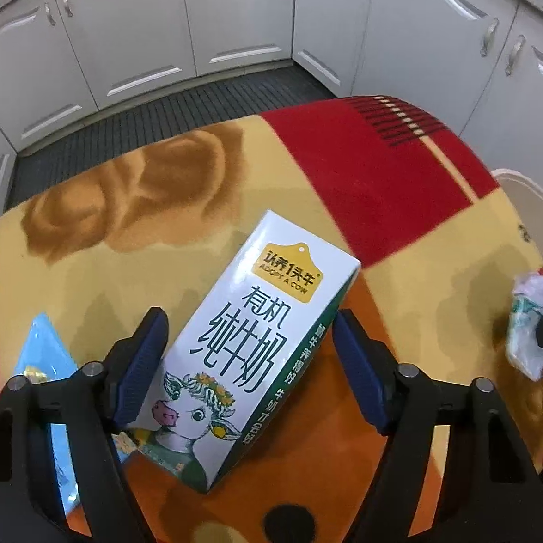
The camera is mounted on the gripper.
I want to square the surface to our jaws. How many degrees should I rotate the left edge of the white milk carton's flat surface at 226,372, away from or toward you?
turn it toward me by 4 deg
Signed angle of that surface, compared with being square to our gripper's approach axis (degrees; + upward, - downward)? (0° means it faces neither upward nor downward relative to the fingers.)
39
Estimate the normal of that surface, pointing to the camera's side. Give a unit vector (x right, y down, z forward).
[0.01, -0.31, -0.95]
